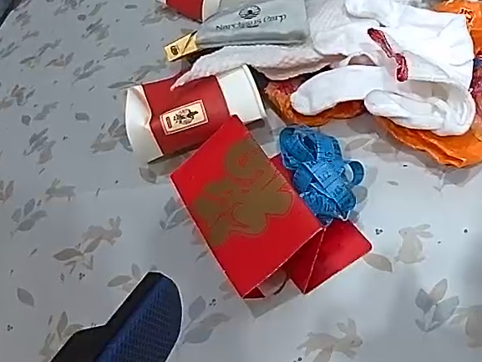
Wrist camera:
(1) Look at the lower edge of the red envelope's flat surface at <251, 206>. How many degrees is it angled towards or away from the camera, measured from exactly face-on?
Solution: 20° towards
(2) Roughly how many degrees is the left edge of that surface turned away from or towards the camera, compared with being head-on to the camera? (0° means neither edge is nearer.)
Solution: 36° away
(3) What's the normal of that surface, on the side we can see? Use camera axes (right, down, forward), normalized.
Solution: [-0.58, -0.32, -0.75]
